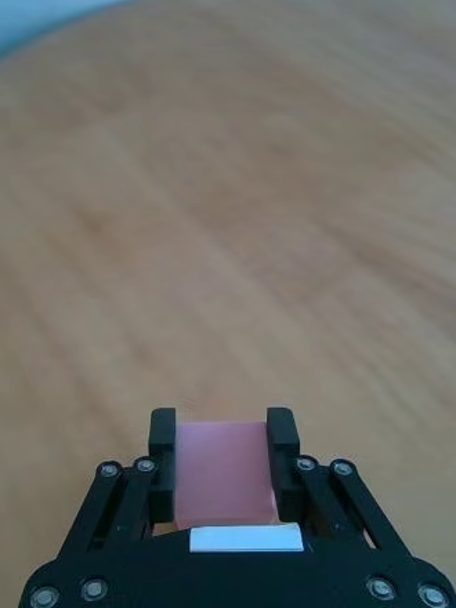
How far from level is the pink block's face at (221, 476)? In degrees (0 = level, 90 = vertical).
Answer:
9°
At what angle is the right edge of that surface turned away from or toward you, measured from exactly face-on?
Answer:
0°
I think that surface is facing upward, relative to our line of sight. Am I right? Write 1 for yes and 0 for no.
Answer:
1
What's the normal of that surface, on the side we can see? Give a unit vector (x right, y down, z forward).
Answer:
(0.01, -0.68, -0.74)
